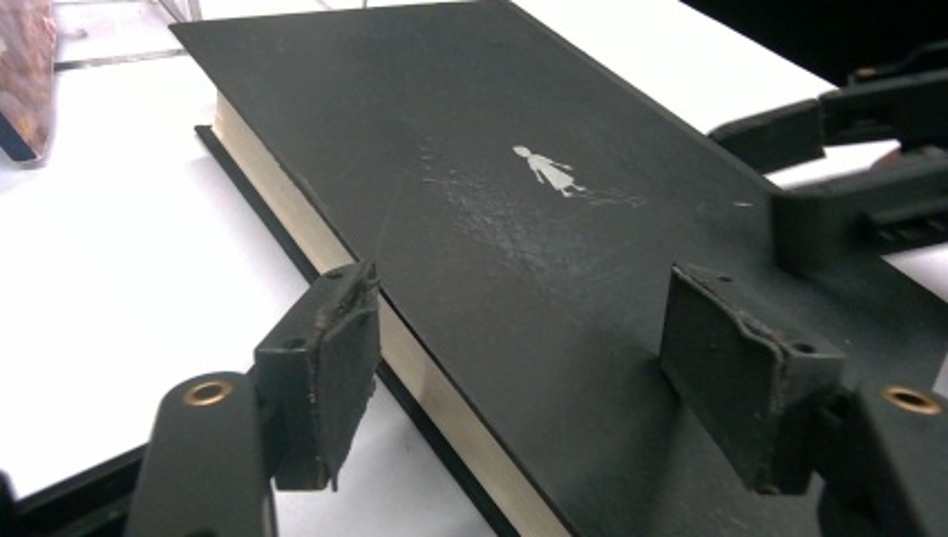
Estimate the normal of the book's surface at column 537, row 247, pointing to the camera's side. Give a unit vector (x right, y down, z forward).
x=0.21, y=-0.63, z=-0.74

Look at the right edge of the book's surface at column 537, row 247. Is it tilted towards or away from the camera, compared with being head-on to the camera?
away

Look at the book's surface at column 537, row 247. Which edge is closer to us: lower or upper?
lower

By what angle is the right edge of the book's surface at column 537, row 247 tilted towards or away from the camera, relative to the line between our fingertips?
12° away

